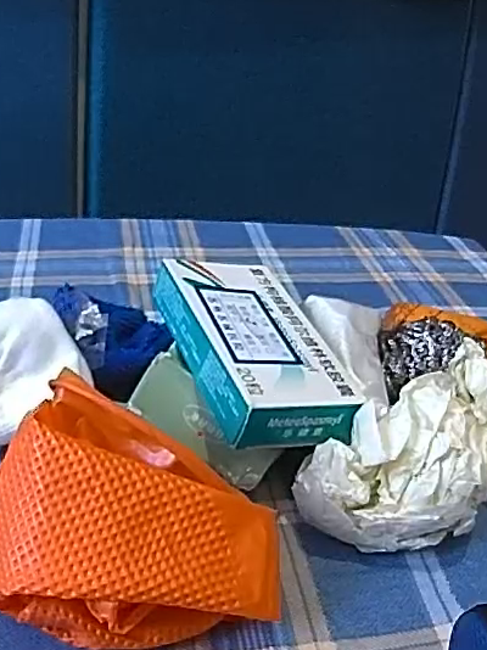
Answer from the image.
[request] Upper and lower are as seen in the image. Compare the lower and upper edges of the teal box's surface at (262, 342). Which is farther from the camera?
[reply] upper
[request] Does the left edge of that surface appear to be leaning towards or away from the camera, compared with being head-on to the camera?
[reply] towards
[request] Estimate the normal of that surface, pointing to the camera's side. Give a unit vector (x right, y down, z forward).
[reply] (0.30, -0.81, -0.51)
